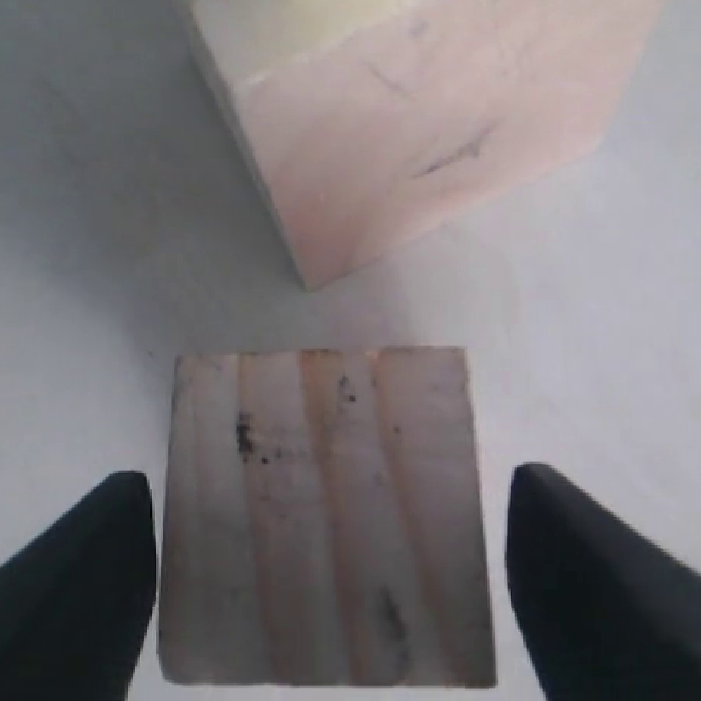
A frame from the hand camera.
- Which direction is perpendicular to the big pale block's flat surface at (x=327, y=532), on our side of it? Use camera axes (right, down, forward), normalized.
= [-0.10, -0.28, -0.95]
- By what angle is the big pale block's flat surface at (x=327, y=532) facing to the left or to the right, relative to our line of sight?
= To the left by 7°
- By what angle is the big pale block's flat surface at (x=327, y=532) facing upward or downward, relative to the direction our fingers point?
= Upward by 39°
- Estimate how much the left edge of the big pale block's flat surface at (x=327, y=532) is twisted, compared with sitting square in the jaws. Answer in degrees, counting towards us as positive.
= -9
